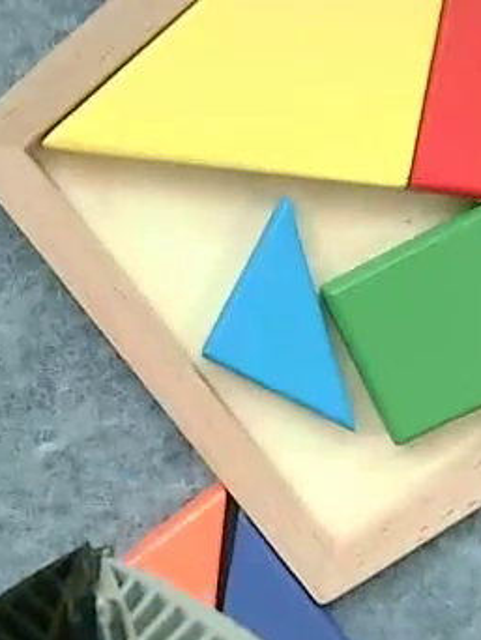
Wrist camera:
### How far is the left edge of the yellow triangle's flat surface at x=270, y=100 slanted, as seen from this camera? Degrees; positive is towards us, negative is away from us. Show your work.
Normal (right, down, forward): (0.00, 0.11, -0.99)
Result: 2

